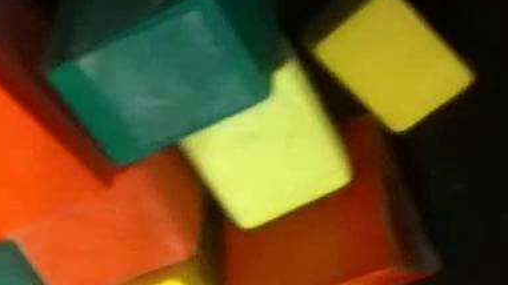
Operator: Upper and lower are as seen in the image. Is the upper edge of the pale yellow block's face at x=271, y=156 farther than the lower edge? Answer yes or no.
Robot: no
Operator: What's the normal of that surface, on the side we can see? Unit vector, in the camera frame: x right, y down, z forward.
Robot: [0.02, 0.51, -0.86]
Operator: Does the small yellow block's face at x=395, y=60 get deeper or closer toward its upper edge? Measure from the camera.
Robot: closer
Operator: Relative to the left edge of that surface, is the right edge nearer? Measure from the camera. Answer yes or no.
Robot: yes
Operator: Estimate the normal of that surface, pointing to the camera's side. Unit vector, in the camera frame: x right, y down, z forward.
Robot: [-0.25, 0.53, -0.81]
